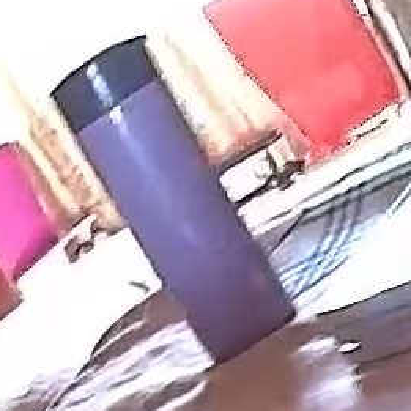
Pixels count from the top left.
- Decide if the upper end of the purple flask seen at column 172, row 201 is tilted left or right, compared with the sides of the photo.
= left
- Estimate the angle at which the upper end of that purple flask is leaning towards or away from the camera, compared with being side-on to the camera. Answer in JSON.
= {"direction": "towards", "degrees": 6}
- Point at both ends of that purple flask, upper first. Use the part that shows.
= column 92, row 56 and column 259, row 345
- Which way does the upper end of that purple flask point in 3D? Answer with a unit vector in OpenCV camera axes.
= (-0.53, -0.84, -0.12)
